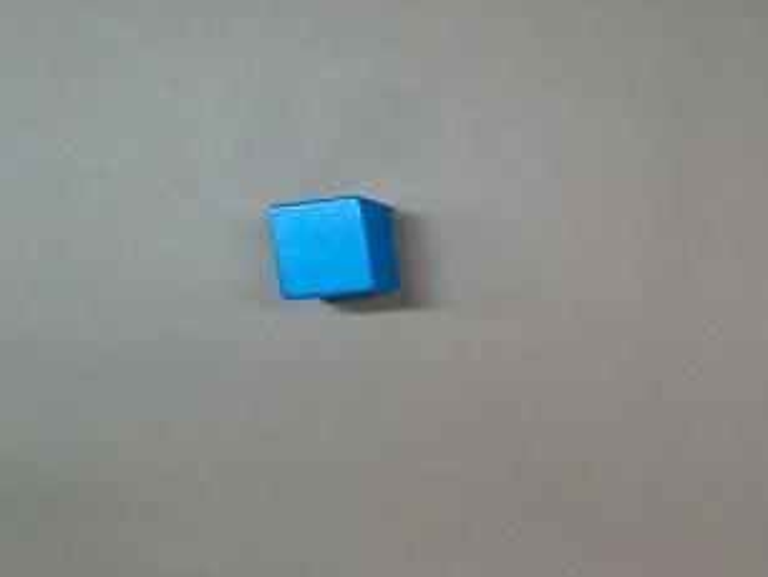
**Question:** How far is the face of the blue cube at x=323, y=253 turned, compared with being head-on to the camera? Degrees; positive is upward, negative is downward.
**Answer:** 2

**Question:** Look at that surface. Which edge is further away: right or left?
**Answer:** The left edge

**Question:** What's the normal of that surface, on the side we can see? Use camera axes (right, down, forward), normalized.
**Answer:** [-0.25, -0.01, -0.97]

